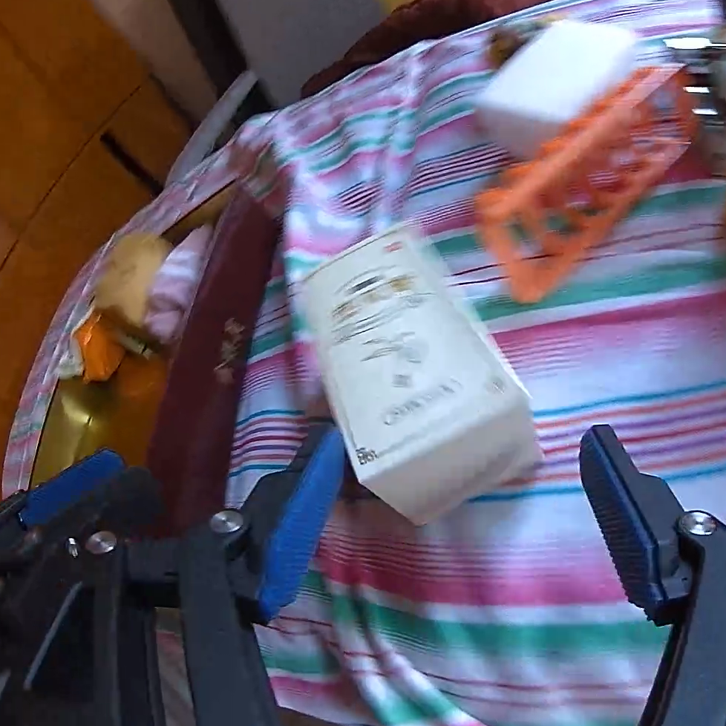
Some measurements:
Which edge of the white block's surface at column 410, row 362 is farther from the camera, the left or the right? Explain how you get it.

Normal (right, down, forward): x=-0.41, y=-0.52, z=-0.75
Result: Left.

